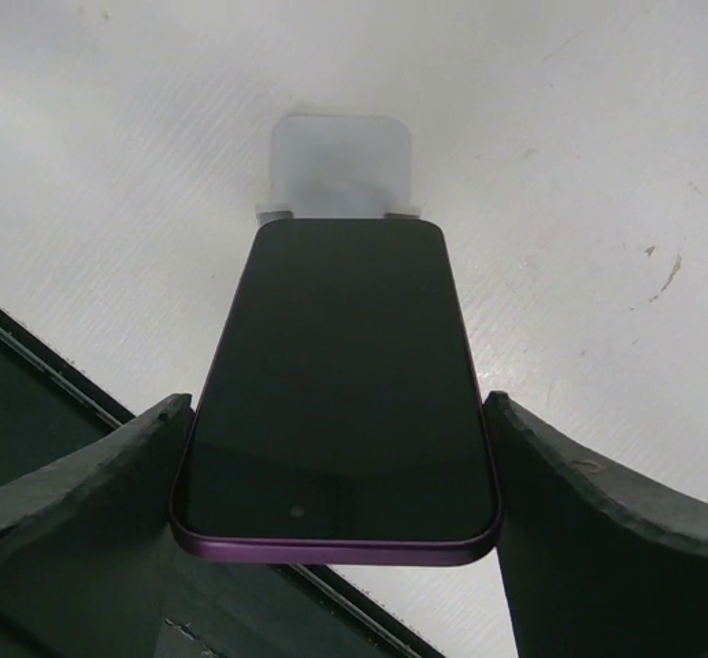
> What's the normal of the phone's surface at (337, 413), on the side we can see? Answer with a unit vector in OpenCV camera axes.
x=0.00, y=-0.82, z=-0.57
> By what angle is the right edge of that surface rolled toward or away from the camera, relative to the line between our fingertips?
0 degrees
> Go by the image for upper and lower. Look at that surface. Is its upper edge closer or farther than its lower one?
Farther
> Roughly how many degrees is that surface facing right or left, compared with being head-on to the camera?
1 degree left
